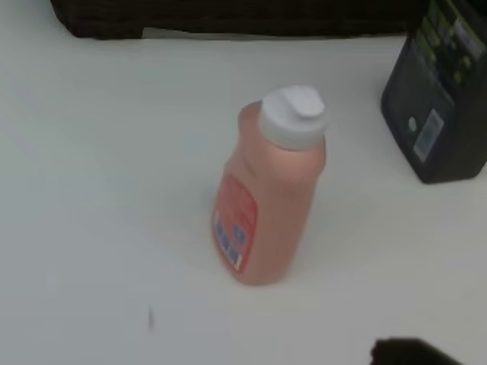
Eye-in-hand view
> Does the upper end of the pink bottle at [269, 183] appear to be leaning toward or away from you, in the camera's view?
Toward
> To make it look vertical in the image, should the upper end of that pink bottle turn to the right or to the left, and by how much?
Turn it left by 13°
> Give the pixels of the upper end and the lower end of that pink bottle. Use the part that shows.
[292, 83] and [246, 283]
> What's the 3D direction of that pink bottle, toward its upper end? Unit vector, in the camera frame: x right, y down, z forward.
x=0.14, y=-0.73, z=-0.67
